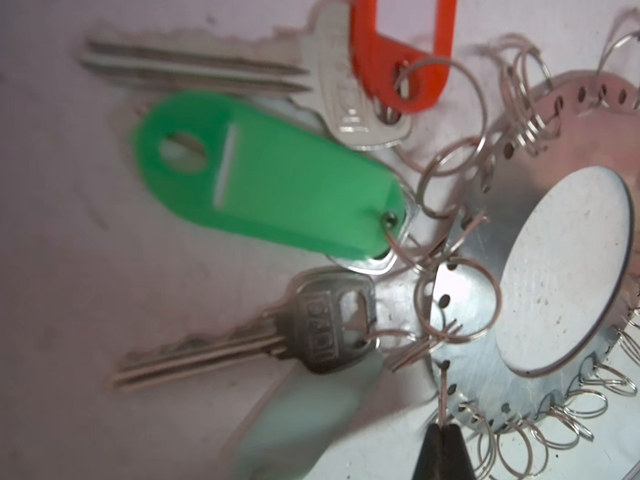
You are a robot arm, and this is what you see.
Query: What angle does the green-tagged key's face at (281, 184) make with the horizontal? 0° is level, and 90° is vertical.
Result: 1°
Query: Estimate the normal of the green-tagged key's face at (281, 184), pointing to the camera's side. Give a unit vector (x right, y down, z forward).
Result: [0.19, 0.25, -0.95]
